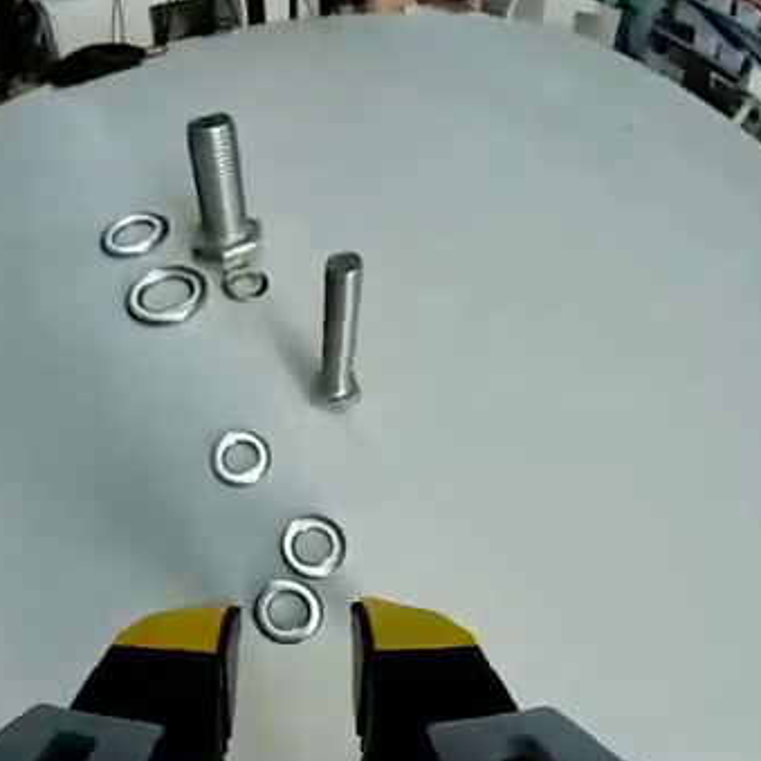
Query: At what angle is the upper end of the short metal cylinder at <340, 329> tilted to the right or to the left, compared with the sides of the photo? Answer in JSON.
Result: {"direction": "right", "degrees": 3}
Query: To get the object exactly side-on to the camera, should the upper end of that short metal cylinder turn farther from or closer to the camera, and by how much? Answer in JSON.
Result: {"turn": "farther", "degrees": 50}
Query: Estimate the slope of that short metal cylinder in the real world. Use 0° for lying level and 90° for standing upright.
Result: 89 degrees
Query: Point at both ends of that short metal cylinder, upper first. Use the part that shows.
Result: <343, 252> and <335, 407>
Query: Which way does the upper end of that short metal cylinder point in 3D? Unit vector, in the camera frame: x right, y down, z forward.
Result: [0.11, -0.58, -0.81]
